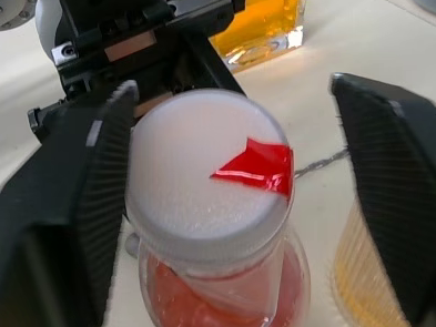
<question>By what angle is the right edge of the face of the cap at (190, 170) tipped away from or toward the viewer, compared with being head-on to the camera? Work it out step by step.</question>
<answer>Normal (right, down, forward): [-0.03, -0.45, -0.89]
Result: Toward the viewer by 5°.</answer>
